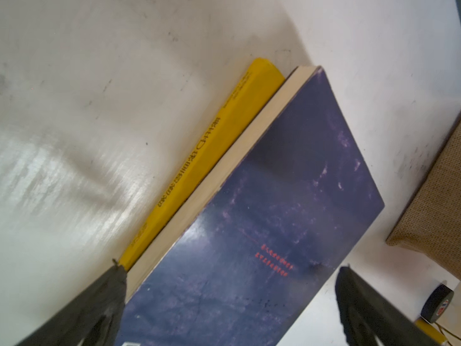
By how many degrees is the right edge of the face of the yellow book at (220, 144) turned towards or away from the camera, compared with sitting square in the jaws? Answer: 12 deg away
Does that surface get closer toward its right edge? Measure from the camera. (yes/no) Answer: No
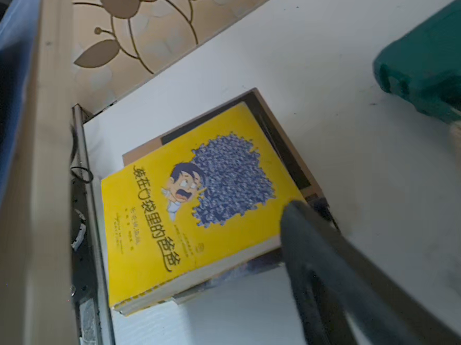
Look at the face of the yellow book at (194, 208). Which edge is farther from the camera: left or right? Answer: Left
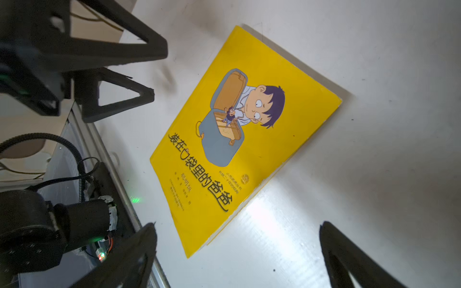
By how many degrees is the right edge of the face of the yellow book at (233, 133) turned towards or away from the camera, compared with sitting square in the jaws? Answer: 27 deg towards
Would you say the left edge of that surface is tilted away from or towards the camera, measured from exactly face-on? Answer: Away
